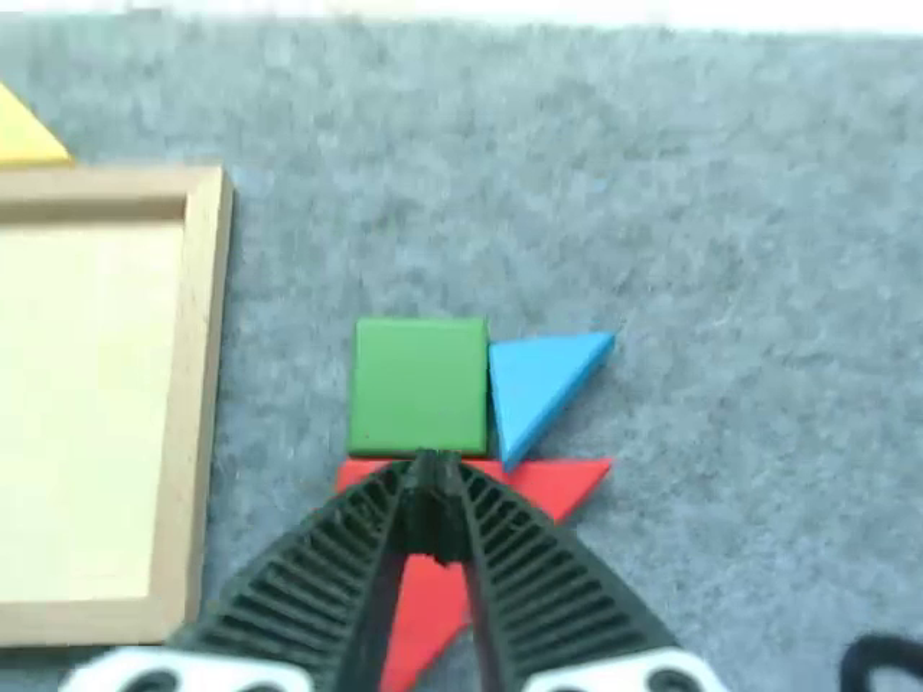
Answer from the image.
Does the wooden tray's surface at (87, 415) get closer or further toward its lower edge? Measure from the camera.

Closer

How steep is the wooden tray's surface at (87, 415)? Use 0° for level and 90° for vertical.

1 degree

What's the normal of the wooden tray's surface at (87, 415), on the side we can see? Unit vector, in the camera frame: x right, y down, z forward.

x=-0.02, y=-0.24, z=-0.97

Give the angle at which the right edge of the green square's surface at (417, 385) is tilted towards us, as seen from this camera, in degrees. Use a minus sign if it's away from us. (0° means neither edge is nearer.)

6

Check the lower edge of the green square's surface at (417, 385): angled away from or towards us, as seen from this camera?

Towards

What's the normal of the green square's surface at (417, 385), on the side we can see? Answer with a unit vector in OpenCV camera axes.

x=-0.04, y=-0.25, z=-0.97

